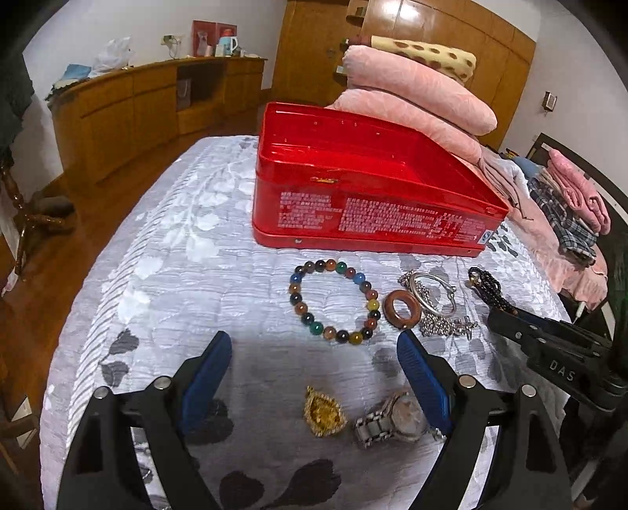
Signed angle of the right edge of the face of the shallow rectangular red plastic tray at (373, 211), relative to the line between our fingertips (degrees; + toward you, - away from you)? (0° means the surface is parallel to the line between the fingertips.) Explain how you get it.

Normal (right, down, forward): (0.14, 0.71, -0.69)
Line between the fingertips: (1.00, 0.01, 0.01)
Result: -8

